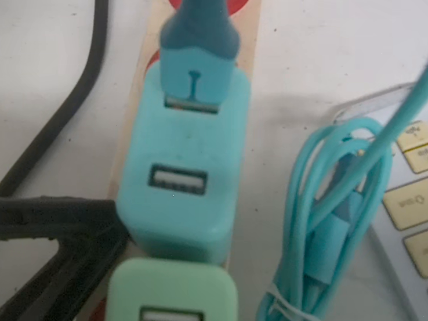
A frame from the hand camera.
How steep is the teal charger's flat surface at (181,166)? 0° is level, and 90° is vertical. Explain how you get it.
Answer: Normal (right, down, forward): (0.14, -0.29, -0.95)
Up: (0.04, -0.38, -0.92)
Result: 8°
